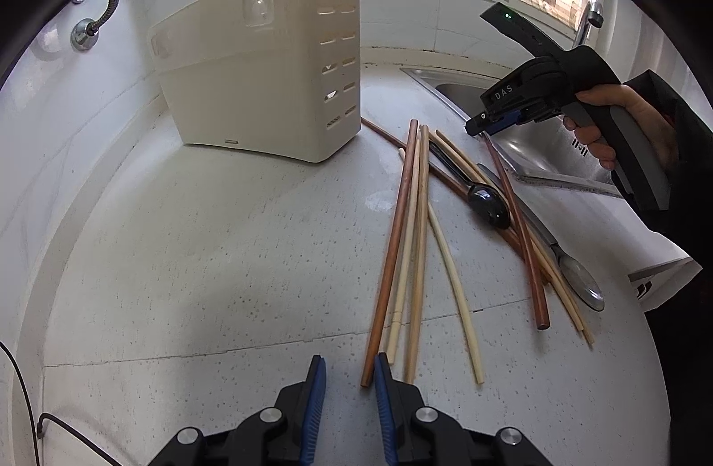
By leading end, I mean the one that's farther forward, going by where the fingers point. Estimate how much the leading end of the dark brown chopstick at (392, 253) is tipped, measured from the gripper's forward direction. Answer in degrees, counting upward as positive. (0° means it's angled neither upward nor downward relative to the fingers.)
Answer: 50
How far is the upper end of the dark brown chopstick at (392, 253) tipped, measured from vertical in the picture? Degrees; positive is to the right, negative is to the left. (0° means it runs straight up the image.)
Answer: 11
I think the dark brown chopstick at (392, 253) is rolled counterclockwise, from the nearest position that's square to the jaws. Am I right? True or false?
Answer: False.
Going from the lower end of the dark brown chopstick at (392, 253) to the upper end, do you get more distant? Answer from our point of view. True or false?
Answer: True.
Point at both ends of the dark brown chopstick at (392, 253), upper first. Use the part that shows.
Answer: (415, 119) and (363, 386)
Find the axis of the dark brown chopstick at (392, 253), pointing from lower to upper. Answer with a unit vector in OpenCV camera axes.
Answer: [0.22, -0.76, 0.61]
